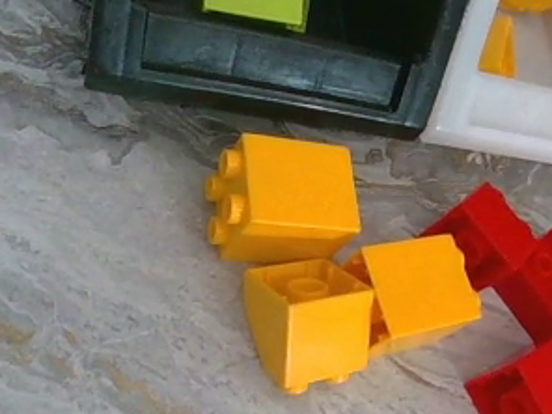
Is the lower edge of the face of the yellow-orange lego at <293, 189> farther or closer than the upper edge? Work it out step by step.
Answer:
Normal (right, down, forward): [0.36, -0.41, -0.83]
Result: closer
